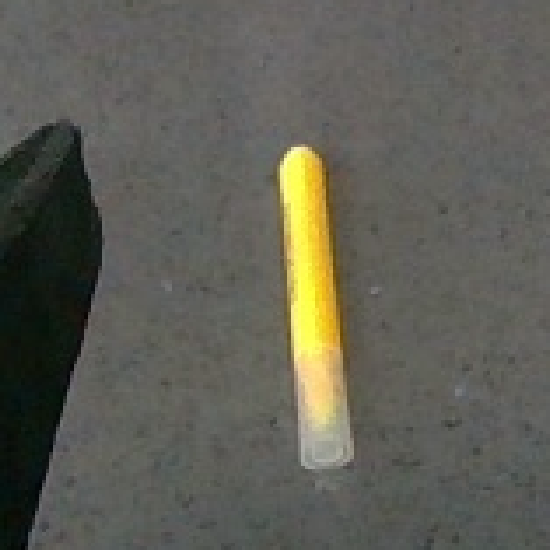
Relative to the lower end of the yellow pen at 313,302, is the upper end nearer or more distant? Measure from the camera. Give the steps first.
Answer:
Ends: upper 300,145; lower 327,469
Axis, lower to upper (right, down, forward): x=-0.06, y=-0.75, z=0.66
Result: more distant
